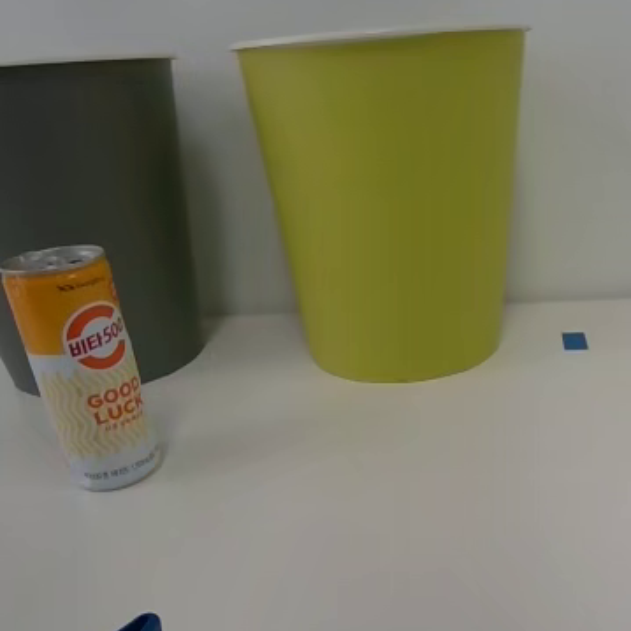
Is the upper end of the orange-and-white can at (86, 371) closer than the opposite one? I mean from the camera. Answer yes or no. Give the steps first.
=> Ends: upper (50, 248); lower (120, 487)
Axis, lower to upper (right, down, forward): [-0.11, -0.94, -0.31]
Result: Yes
